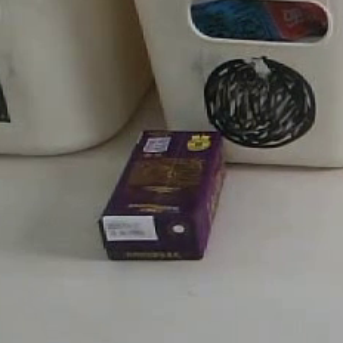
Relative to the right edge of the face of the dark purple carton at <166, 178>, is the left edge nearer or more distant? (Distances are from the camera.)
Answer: More distant
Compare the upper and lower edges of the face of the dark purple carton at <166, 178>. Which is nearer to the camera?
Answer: Lower
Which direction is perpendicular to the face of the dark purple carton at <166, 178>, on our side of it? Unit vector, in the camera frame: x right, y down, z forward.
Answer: [-0.15, -0.82, -0.55]
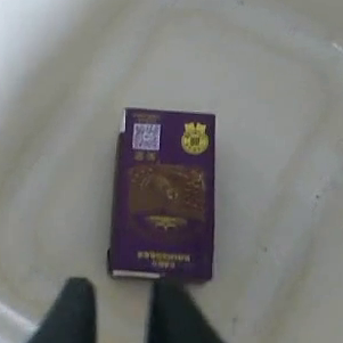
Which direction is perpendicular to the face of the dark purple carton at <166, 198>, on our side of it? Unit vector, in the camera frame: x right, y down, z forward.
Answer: [0.06, -0.23, -0.97]
